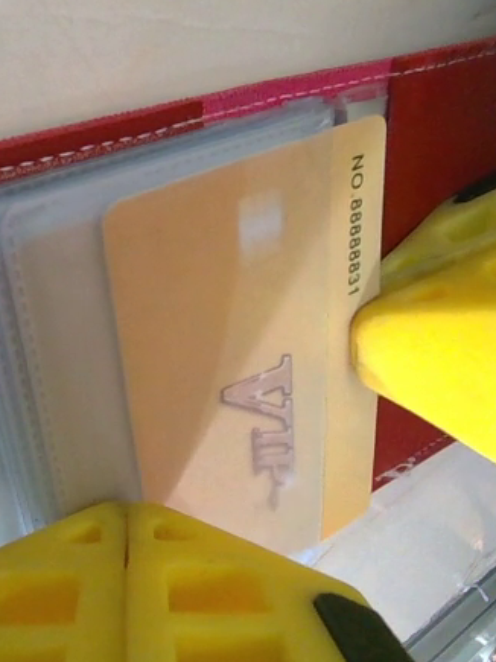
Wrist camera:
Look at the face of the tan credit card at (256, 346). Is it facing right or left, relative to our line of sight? Right.
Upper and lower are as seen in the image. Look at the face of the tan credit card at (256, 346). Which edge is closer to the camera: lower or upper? Upper.
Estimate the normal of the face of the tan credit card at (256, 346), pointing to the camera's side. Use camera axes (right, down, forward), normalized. (0.67, 0.36, -0.65)
